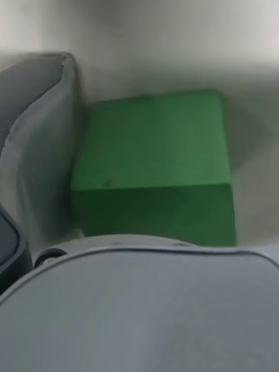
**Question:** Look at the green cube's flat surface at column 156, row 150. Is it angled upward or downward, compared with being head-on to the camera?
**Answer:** up

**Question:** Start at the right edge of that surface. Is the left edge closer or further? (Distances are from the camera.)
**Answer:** further

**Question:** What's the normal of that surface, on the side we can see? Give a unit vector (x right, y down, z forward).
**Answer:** [-0.15, -0.69, -0.71]

